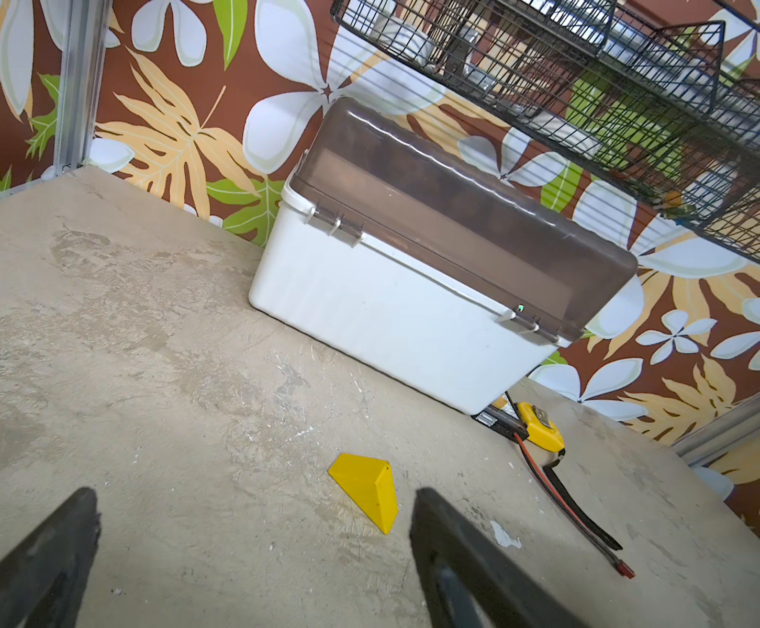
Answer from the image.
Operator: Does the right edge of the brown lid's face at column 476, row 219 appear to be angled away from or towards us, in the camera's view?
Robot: Away from us
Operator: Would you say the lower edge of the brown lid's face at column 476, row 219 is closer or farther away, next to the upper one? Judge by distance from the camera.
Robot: Farther away
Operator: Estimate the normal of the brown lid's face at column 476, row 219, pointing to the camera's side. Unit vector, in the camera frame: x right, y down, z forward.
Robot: [0.11, 0.47, -0.87]
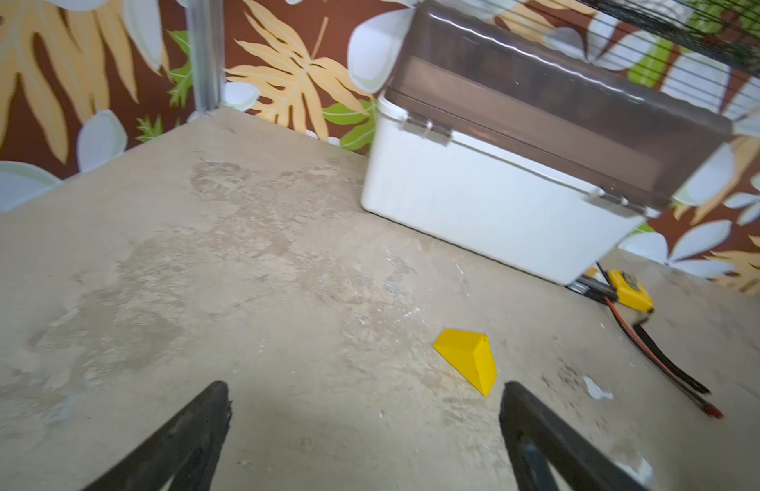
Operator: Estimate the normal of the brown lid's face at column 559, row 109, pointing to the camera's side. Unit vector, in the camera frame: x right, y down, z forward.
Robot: [-0.16, 0.57, -0.80]
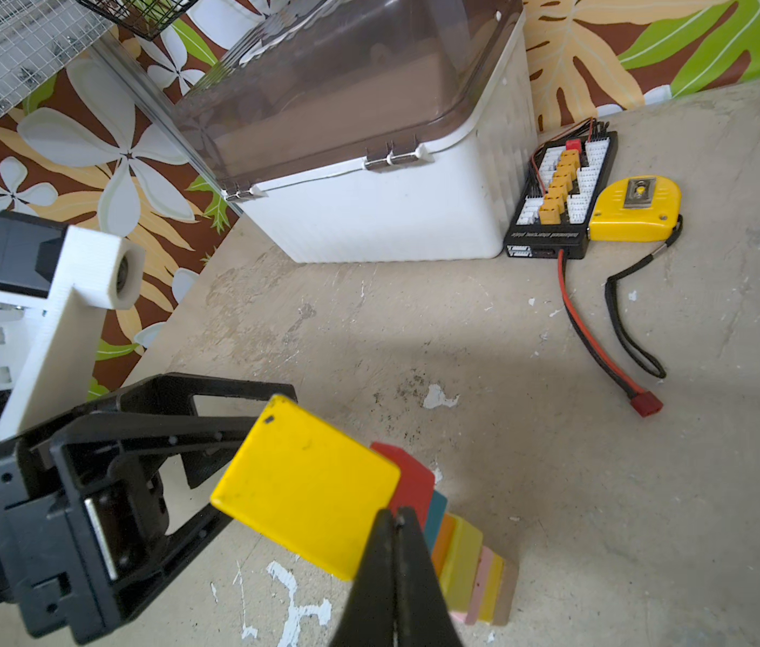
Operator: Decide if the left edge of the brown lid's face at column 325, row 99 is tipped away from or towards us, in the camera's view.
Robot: Away from us
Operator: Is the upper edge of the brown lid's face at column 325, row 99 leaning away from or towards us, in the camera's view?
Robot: Towards us
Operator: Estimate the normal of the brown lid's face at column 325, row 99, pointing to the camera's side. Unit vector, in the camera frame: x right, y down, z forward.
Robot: [-0.44, 0.79, -0.43]
